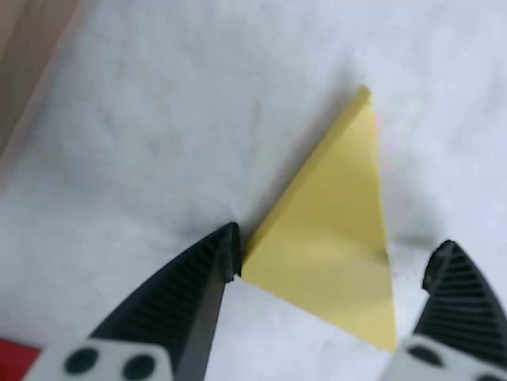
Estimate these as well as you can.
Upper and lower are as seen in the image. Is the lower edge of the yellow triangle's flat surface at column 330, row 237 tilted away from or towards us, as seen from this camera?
away from us
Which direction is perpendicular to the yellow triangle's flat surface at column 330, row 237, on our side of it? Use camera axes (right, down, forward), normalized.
(-0.04, 0.46, -0.89)
